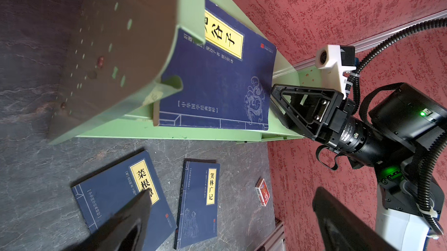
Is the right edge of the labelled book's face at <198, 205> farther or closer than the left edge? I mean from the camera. farther
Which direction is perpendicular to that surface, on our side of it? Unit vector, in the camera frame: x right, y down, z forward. [0.74, -0.13, -0.66]
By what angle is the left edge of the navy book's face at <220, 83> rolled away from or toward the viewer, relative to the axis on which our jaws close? toward by 48 degrees
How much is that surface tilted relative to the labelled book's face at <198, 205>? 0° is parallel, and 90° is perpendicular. 7 degrees
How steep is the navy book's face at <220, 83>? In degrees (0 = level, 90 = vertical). 8 degrees
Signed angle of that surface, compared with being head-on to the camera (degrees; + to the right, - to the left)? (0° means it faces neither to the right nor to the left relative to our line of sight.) 45
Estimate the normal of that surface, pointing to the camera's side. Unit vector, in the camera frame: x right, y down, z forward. [0.71, -0.02, -0.70]
